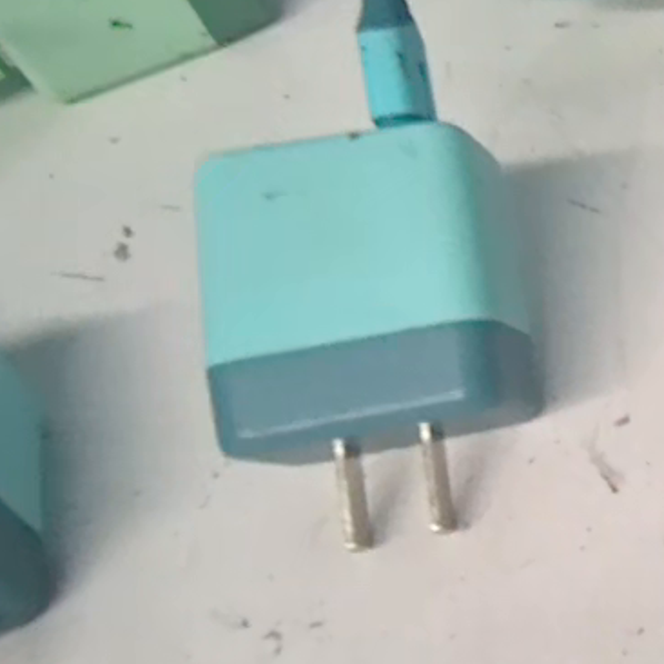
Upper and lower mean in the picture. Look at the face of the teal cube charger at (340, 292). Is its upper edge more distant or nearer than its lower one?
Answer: more distant
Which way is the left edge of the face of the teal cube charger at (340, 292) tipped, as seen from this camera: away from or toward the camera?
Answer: away from the camera
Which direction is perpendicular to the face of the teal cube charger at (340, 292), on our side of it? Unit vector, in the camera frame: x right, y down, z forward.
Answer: x=-0.39, y=-0.19, z=-0.90
